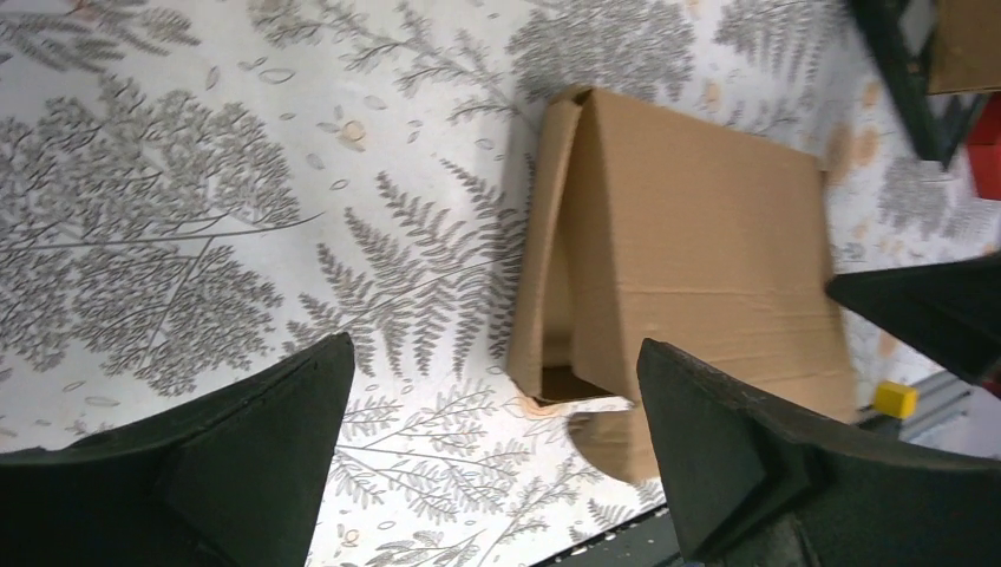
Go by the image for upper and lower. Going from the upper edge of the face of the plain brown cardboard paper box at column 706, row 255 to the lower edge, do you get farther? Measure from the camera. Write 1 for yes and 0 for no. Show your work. Normal (right, down, forward): [0.53, -0.16, -0.83]
Result: 0
